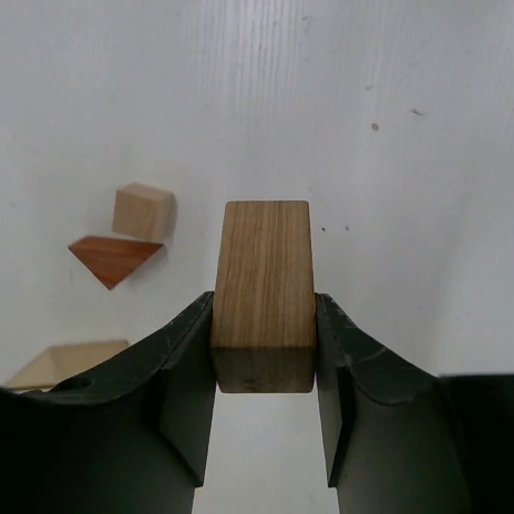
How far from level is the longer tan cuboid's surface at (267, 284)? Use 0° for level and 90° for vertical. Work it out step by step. Normal (right, down, forward): (-0.07, -0.65, -0.76)
Up: (-0.14, 0.33, -0.93)
Result: 60°
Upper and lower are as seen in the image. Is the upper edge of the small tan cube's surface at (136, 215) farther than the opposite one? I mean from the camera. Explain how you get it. Normal (right, down, forward): (-0.13, 0.30, -0.94)
Result: no
